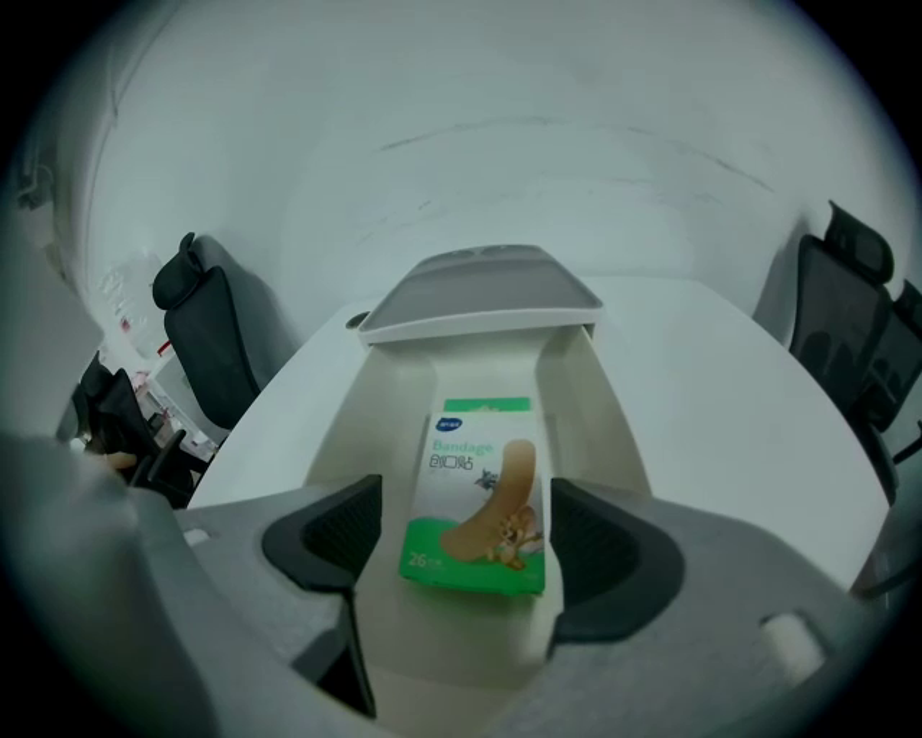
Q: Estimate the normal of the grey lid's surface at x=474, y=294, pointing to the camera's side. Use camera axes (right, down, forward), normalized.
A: (-0.16, -0.74, -0.65)
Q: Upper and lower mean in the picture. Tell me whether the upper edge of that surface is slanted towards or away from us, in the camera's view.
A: Away.
